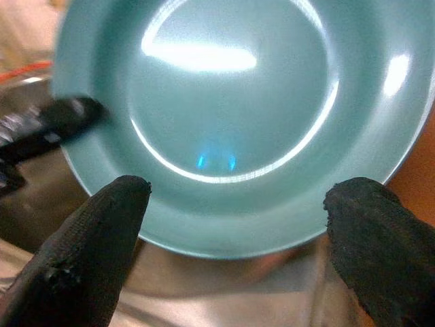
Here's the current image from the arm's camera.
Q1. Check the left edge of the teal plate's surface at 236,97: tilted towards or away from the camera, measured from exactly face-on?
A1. away

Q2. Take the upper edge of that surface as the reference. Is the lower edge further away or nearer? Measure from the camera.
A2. nearer

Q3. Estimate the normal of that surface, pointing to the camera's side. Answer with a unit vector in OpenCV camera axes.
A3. (-0.34, -0.07, -0.94)

